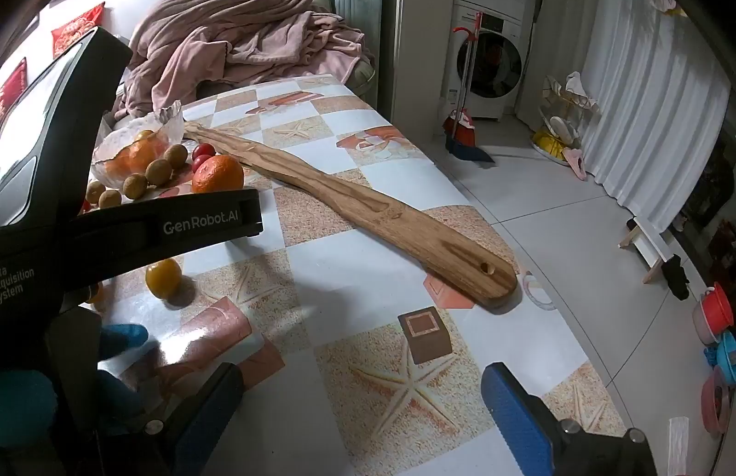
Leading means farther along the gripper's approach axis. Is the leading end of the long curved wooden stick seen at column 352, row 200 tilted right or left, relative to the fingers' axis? left
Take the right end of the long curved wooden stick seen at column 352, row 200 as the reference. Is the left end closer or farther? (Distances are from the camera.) farther
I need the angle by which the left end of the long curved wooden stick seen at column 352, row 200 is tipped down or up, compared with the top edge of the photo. up by 27 degrees
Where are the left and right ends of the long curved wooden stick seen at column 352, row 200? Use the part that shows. column 183, row 128 and column 512, row 292
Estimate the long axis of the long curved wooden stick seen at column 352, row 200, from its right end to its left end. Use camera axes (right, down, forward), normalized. [-0.78, -0.46, 0.44]
